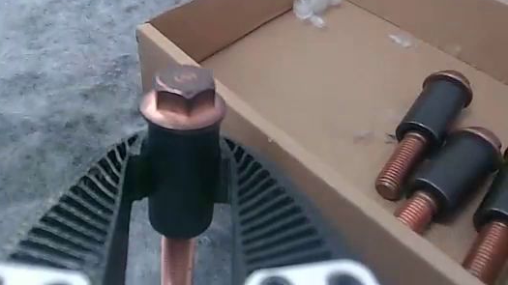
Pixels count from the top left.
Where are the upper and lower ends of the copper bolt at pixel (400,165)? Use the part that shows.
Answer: (420,133) and (381,196)
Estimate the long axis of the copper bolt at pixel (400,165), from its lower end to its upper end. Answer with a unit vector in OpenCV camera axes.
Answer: [0.60, -0.63, 0.48]
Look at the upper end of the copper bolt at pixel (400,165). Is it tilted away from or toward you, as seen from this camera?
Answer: Away.
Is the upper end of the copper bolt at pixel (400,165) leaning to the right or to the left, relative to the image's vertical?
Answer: Right.
